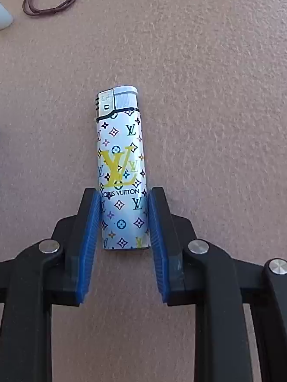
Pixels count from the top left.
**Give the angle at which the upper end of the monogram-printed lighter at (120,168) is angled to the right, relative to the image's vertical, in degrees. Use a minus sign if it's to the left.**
-5

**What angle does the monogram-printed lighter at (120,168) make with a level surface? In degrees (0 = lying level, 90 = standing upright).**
1°.

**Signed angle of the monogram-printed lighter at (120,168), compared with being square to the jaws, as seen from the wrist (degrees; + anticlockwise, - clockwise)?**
6

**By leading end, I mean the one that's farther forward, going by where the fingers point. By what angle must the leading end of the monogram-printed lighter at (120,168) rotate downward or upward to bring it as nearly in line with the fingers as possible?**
Turn it 55° down.

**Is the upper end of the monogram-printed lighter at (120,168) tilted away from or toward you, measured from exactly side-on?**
Away.

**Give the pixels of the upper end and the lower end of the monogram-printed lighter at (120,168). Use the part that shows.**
(113,86) and (127,249)

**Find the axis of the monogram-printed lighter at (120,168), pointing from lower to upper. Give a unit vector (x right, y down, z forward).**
[-0.10, -0.99, 0.11]

